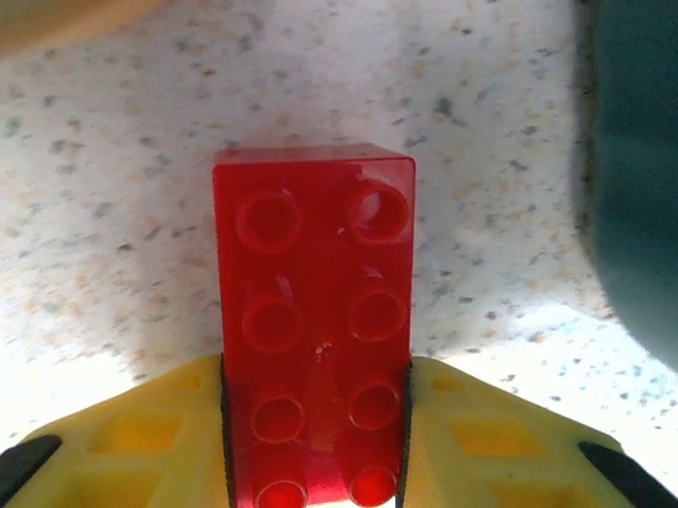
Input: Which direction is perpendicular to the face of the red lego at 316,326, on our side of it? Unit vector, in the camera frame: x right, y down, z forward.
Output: [0.17, 0.31, -0.94]
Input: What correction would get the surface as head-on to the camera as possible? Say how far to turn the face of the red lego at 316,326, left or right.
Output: turn it left by 8°
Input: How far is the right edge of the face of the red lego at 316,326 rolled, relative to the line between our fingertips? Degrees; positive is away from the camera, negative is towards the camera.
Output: 8
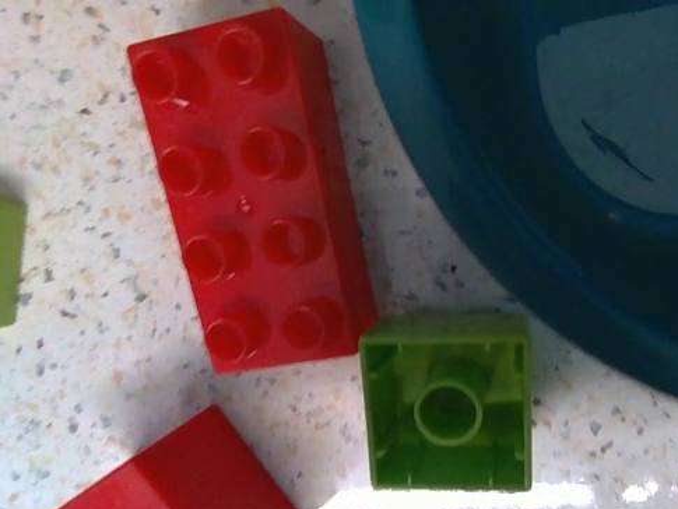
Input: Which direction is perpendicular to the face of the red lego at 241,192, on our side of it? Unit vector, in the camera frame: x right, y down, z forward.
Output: [-0.36, 0.09, -0.93]
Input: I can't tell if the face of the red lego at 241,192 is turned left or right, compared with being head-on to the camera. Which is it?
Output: left
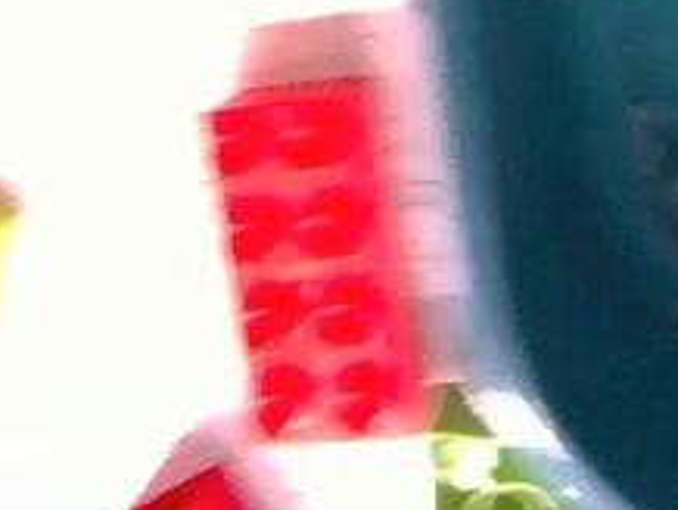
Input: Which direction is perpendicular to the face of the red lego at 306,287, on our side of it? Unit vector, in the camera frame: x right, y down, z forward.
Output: [-0.23, 0.32, -0.92]
